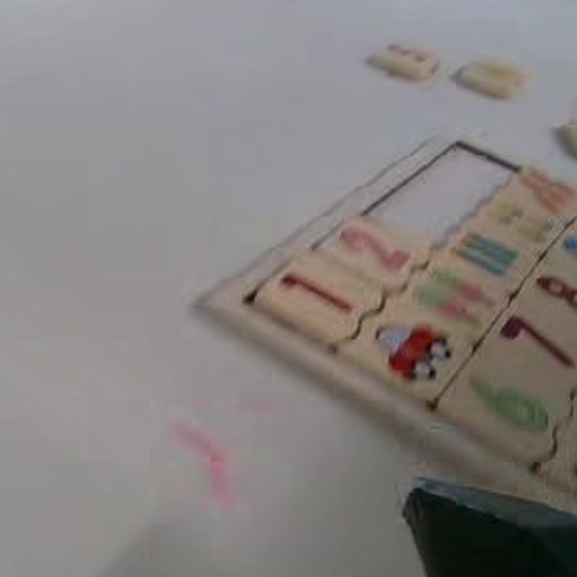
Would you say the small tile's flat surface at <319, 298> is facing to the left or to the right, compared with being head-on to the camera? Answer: right
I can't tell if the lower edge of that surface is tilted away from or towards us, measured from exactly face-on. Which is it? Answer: towards
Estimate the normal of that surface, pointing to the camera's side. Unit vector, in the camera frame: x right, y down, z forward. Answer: (0.30, -0.82, -0.49)
